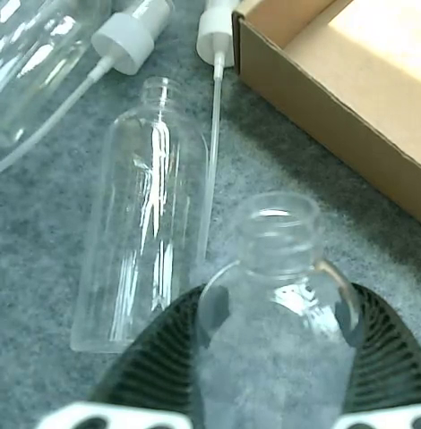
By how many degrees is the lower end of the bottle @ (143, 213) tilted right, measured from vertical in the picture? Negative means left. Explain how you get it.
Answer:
Ends: lower (117, 353); upper (167, 79)
Result: -10
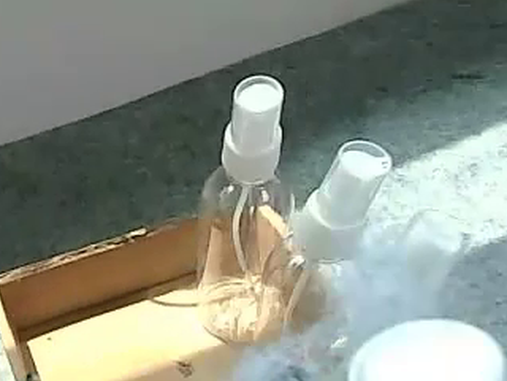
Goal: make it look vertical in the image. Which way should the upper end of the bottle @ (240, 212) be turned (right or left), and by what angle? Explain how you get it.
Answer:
Ends: upper (264, 75); lower (218, 341)
Result: Turn it 10° left.
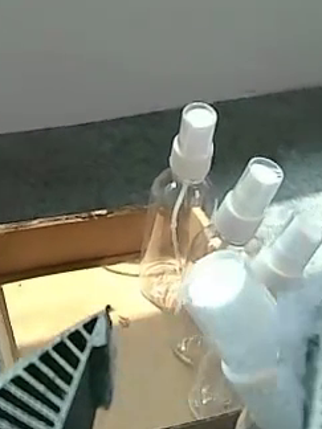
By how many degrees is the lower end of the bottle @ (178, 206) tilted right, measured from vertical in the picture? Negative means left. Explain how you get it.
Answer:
Ends: lower (151, 307); upper (205, 103)
Result: -15
